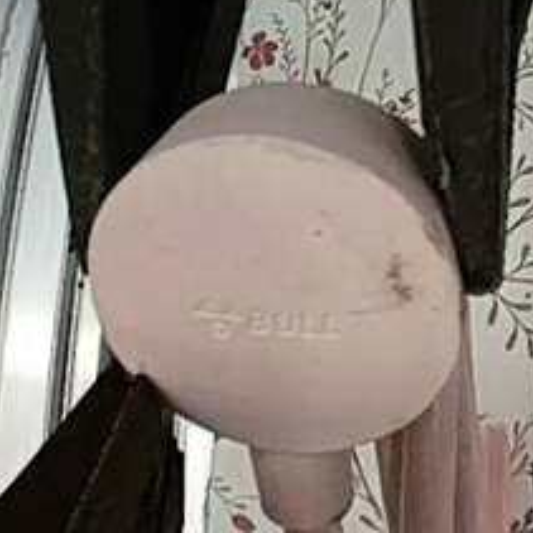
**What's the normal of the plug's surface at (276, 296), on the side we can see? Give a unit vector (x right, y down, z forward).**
x=-0.27, y=0.48, z=-0.84

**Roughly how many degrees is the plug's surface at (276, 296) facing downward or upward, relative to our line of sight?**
downward by 32 deg

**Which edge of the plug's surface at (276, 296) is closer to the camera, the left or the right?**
the right edge

